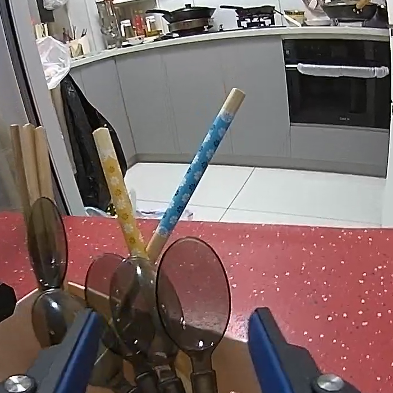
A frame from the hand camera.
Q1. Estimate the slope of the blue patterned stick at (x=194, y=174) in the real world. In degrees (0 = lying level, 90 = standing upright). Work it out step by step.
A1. Ends: lower (x=148, y=259); upper (x=239, y=90)
Axis, upper to lower (right, down, forward): [-0.47, 0.88, -0.02]
Up: [-0.15, -0.89, -0.44]
Result: 45 deg.

